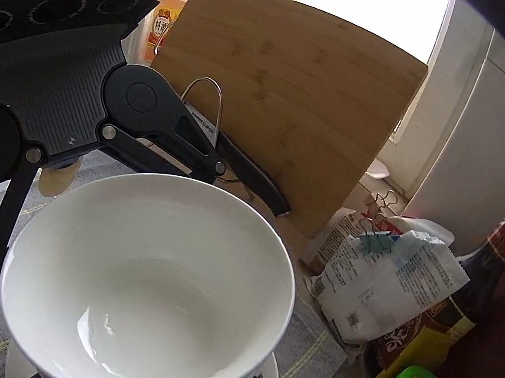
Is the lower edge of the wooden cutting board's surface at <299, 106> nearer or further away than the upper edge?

nearer

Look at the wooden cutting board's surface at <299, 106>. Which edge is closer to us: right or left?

right

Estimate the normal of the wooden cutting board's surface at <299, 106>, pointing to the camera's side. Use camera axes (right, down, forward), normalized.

[-0.45, -0.10, -0.89]

